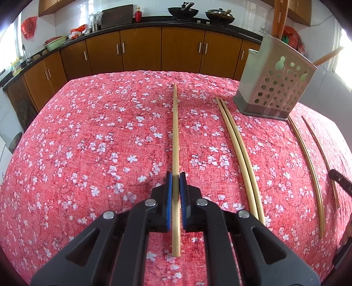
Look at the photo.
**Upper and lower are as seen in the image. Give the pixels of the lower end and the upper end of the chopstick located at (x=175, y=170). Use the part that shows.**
(x=176, y=256) and (x=175, y=82)

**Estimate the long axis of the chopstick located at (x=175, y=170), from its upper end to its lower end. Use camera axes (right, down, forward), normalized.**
[0.01, 0.79, -0.62]

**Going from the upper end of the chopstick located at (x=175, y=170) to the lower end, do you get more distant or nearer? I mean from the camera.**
Nearer.

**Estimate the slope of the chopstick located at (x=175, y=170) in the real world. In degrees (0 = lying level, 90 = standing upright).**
0 degrees.

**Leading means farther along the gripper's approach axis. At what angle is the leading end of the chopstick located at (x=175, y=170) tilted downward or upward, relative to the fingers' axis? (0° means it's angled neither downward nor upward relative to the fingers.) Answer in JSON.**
{"direction": "up", "degrees": 37}

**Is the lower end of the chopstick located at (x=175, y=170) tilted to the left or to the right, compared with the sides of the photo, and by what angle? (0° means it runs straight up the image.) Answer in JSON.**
{"direction": "none", "degrees": 0}

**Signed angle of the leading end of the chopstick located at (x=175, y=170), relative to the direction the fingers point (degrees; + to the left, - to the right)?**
0

